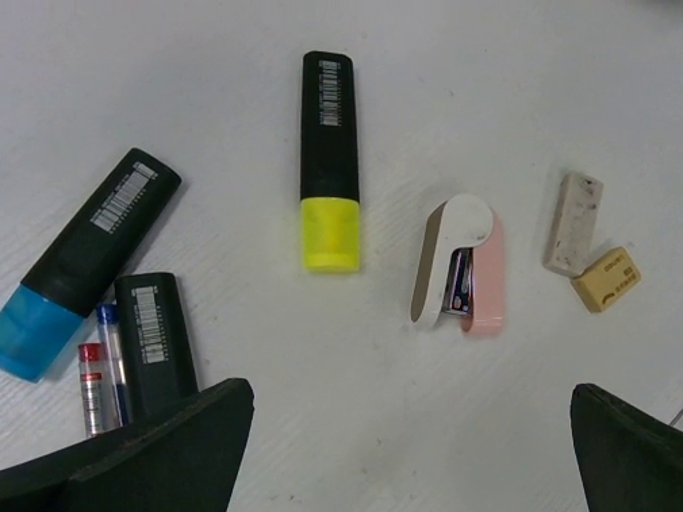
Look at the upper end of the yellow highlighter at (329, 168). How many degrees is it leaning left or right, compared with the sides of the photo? 1 deg right.
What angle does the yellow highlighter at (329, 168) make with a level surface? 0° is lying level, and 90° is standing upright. 2 deg.
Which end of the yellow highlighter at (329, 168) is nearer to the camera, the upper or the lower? The lower end.
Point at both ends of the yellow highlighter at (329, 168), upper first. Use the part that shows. (330, 53) and (328, 272)
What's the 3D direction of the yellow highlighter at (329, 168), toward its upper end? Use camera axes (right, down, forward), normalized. [0.01, -0.97, 0.23]
